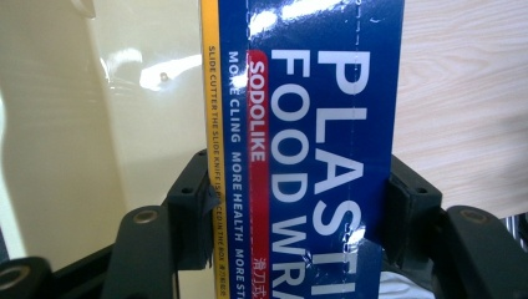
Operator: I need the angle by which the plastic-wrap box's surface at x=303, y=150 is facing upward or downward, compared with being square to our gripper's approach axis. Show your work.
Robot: Normal (right, down, forward): [0.07, 0.18, -0.98]
Fingers: [0.00, -0.30, 0.95]
Result: 7 degrees upward
